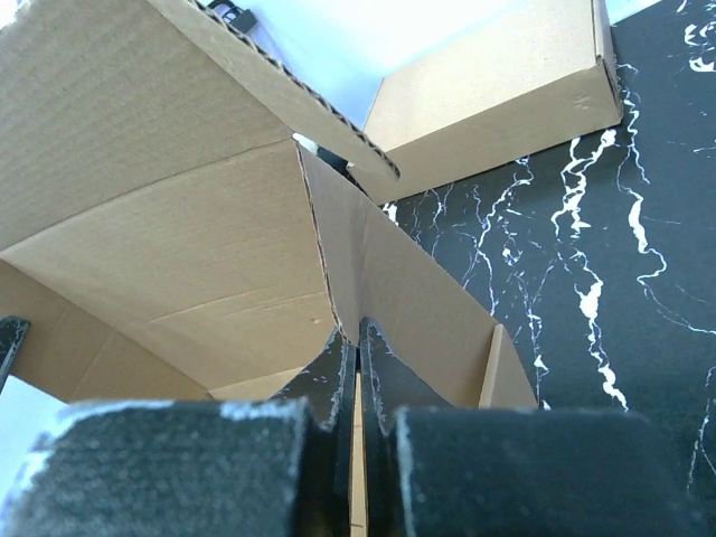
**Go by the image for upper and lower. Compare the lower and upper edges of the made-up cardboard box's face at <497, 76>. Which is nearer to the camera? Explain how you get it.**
Normal (right, down, forward): x=-0.58, y=-0.58, z=-0.57
Result: the lower edge

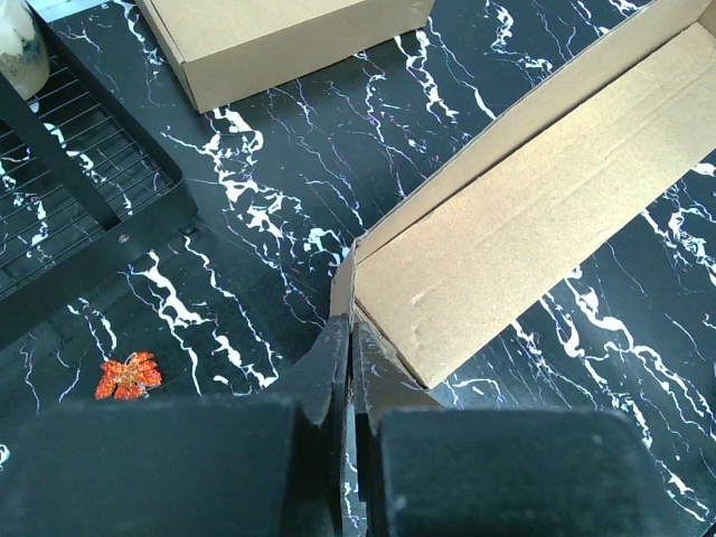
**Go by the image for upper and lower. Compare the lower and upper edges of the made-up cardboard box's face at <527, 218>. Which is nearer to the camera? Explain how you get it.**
Normal (right, down, forward): x=0.08, y=-0.29, z=-0.95
Result: the lower edge

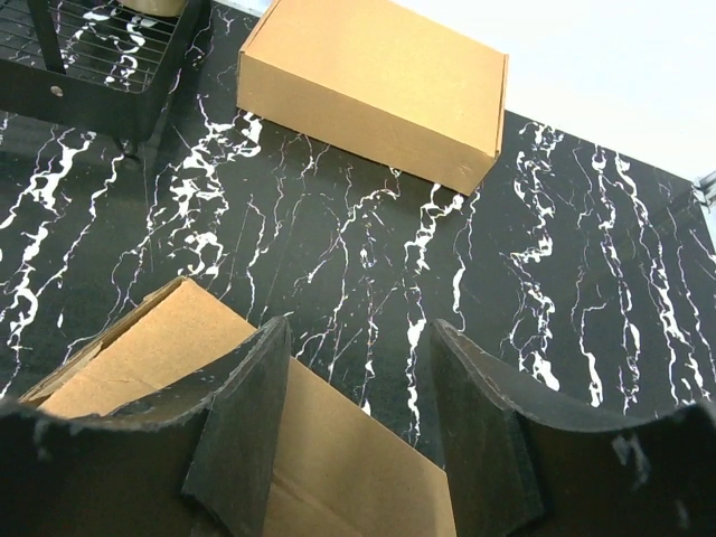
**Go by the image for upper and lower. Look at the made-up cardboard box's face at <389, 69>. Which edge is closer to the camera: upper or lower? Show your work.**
Normal (right, down, forward): x=0.26, y=-0.47, z=-0.84
Result: the lower edge

